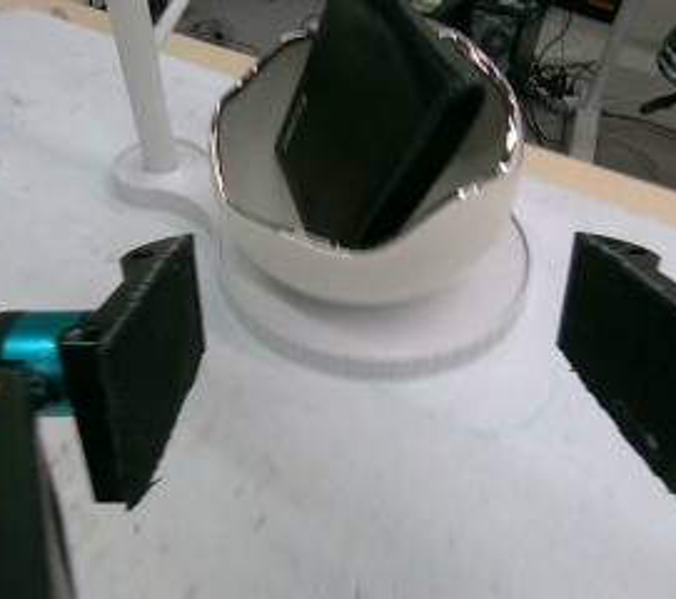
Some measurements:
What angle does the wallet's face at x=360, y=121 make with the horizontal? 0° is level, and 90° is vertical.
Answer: 69°
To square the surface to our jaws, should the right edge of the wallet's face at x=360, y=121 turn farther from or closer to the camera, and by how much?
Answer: turn it farther from the camera by 57°
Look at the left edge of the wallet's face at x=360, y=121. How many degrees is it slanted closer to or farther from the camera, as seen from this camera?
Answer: farther from the camera by 56°
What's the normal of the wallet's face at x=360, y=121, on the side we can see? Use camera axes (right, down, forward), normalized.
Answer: x=-0.84, y=0.02, z=-0.55
